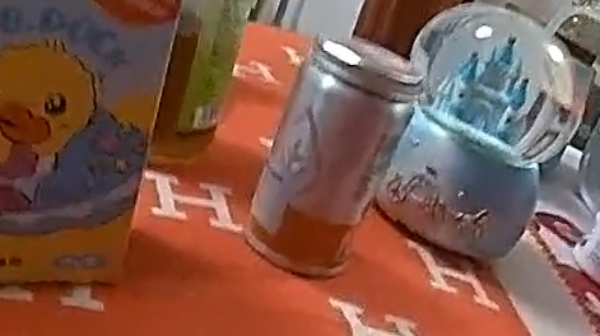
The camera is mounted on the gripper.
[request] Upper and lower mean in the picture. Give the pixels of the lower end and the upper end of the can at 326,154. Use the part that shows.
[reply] 284,270 and 366,40
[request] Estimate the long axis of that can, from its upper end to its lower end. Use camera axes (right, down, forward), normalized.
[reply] [-0.32, 0.90, 0.30]
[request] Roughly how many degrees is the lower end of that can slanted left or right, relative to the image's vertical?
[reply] 20° left
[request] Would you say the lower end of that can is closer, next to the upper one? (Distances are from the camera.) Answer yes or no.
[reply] no
